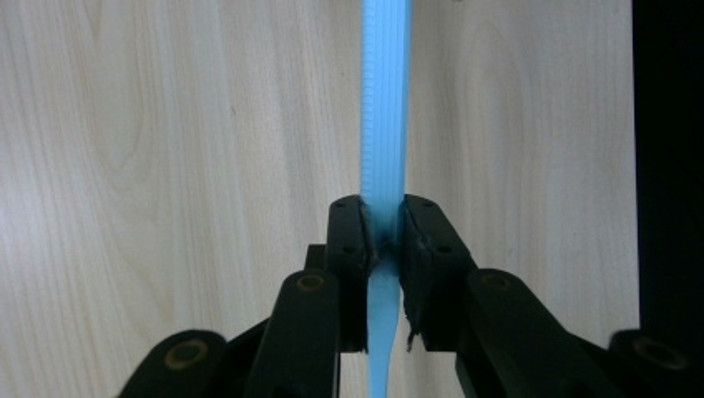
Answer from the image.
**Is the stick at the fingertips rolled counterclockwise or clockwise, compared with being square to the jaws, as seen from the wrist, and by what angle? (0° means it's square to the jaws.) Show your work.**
Ends: upper (382, 0); lower (383, 397)
Axis, lower to upper (right, down, forward): [-0.03, -0.96, -0.28]
Fingers: [0.00, -0.30, 0.95]
Result: CCW by 2°

